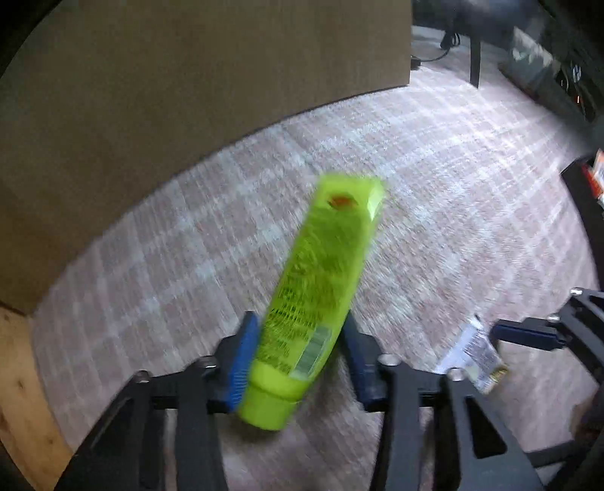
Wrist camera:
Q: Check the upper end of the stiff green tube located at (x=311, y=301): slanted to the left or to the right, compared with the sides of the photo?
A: right
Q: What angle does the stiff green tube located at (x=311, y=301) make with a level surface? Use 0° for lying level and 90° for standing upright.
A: 4°
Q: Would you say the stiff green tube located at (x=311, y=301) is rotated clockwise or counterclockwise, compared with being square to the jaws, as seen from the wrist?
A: CW
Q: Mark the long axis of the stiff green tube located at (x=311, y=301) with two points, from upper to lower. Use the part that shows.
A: (x=355, y=170) and (x=260, y=428)
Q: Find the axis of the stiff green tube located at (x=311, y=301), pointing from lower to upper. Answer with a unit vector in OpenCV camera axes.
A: x=0.34, y=-0.92, z=0.20
